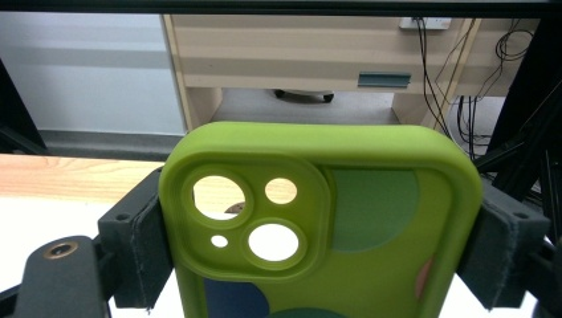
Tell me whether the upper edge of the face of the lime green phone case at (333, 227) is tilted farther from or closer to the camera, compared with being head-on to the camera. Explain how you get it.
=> Normal (right, down, forward): (-0.02, 0.41, -0.91)
Result: Closer.
